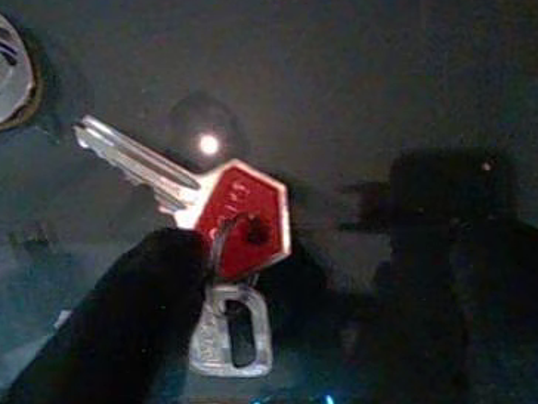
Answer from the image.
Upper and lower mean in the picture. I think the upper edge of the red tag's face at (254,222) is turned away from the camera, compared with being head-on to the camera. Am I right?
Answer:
yes
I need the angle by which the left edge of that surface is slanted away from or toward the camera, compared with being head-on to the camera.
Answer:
away by 6°
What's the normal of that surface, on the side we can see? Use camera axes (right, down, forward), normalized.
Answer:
[-0.09, -0.27, -0.96]
